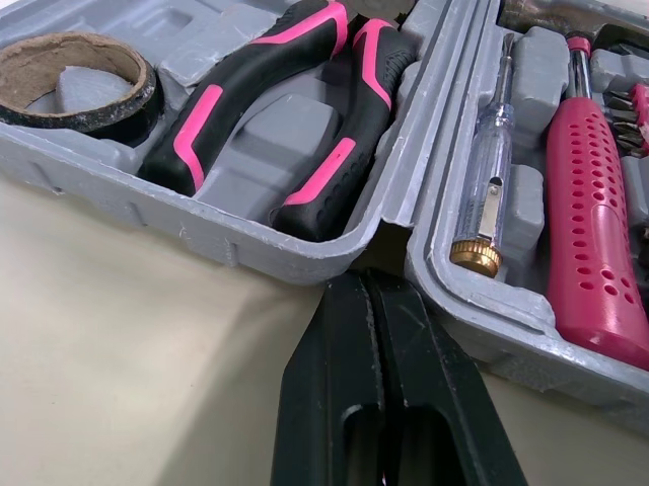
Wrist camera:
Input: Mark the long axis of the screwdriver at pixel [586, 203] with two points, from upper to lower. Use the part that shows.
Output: [571, 36] and [600, 366]
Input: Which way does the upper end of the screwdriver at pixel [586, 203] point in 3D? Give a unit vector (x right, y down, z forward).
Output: x=0.34, y=-0.72, z=0.60
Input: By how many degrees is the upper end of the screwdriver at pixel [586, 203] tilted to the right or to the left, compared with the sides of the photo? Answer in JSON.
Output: {"direction": "left", "degrees": 5}
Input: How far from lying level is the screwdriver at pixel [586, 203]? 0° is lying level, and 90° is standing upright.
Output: 7 degrees
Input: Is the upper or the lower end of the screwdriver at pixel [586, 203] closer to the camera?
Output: the lower end
